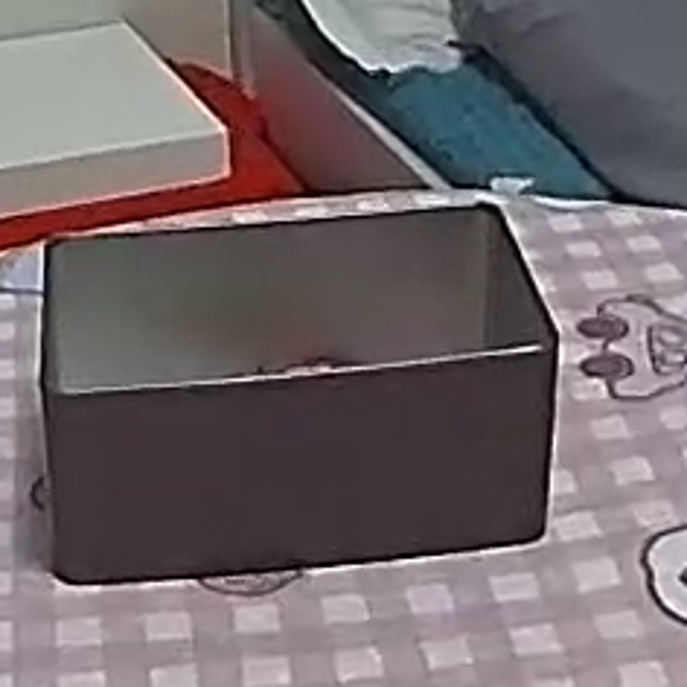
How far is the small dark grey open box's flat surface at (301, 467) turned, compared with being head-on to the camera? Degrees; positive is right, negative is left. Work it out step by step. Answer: Normal (right, down, forward): (0.14, 0.50, -0.85)
Result: 8
